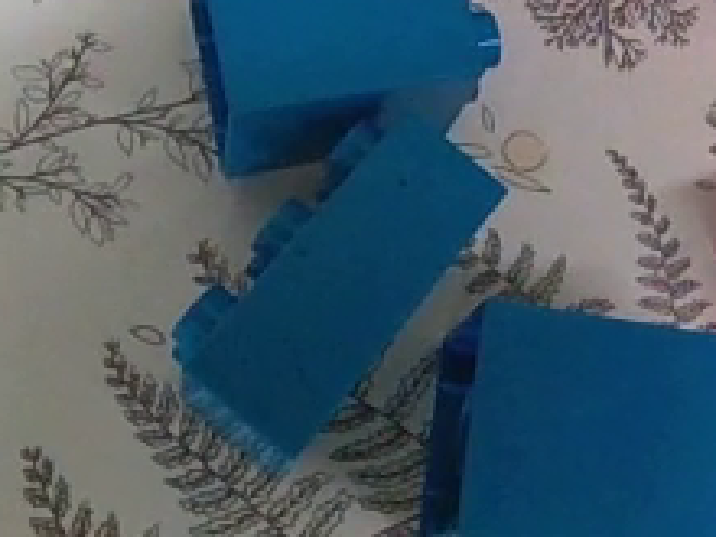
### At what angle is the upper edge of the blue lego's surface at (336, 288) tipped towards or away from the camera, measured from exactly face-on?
12° away

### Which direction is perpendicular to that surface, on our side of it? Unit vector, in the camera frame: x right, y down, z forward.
x=0.11, y=-0.21, z=-0.97

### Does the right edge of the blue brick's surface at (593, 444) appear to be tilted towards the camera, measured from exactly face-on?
nope

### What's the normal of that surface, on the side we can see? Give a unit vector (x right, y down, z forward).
x=0.12, y=-0.19, z=-0.97

